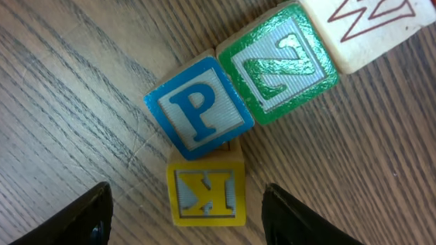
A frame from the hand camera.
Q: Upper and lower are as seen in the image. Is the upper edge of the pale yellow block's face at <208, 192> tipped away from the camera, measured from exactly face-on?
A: no
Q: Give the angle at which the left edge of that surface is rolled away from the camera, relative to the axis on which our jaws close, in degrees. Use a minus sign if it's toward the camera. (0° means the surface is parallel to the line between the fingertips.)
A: 5
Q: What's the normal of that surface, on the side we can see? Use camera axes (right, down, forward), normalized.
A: (0.02, 0.35, -0.94)
